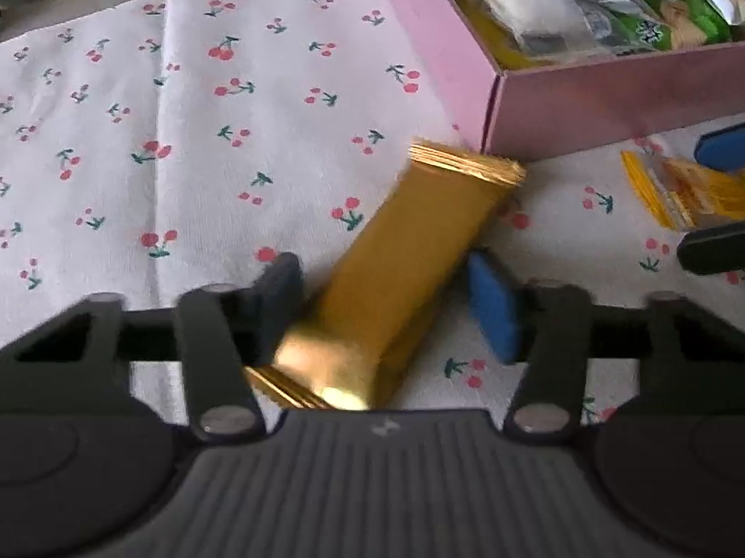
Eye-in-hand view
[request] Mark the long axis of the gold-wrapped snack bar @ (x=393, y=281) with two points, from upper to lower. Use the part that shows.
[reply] (x=479, y=138) and (x=304, y=420)
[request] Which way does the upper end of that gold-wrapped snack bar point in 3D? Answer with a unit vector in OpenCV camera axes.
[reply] x=0.49, y=-0.77, z=0.40
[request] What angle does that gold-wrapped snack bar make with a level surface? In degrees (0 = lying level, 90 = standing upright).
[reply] 1°.
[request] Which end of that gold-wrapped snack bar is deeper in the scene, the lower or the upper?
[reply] The upper end.
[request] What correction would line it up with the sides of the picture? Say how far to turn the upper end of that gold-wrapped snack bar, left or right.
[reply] Turn it left by 32°.
